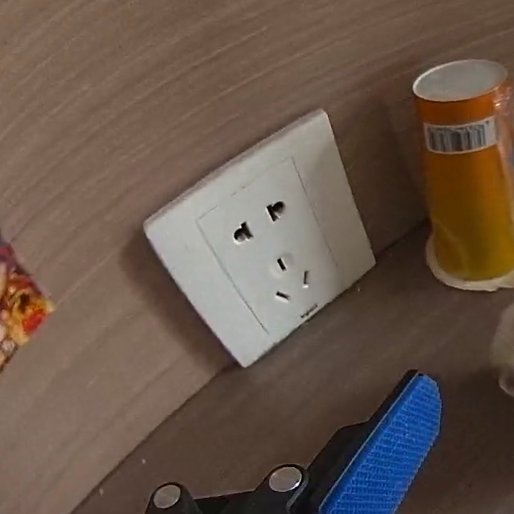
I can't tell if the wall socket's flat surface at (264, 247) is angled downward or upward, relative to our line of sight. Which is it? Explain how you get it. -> Normal (right, down, forward): (0.32, 0.46, -0.83)
Result: Downward
